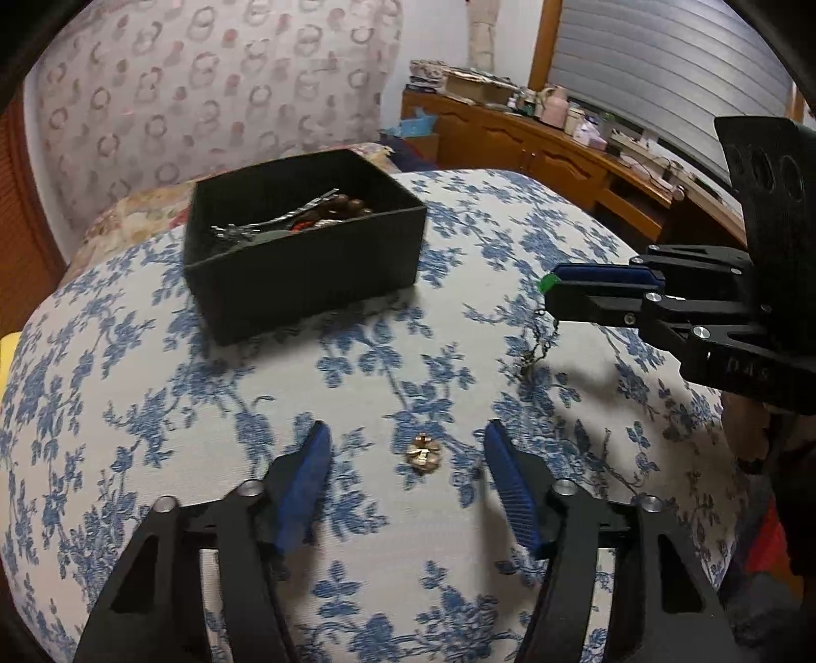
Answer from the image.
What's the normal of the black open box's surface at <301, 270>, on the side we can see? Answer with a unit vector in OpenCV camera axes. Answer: x=0.48, y=0.70, z=-0.53
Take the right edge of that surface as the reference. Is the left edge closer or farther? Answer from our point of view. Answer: Closer.
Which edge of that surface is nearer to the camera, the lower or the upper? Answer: The upper edge.
